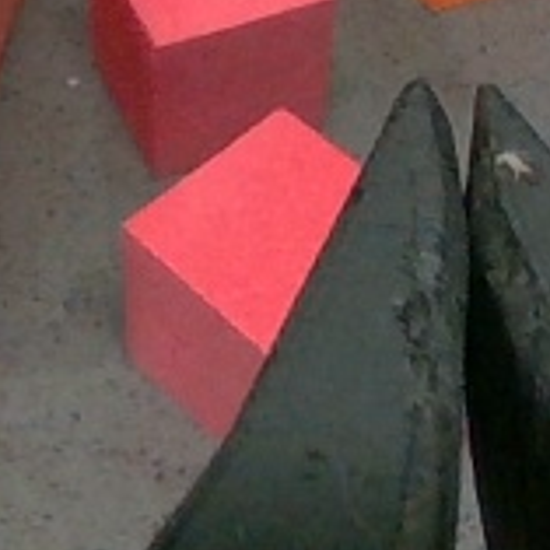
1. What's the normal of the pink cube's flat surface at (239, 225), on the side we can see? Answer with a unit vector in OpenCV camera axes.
x=0.06, y=-0.60, z=-0.80
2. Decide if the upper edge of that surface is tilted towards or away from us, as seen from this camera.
Away from us
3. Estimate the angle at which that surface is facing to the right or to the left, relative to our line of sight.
3° to the right
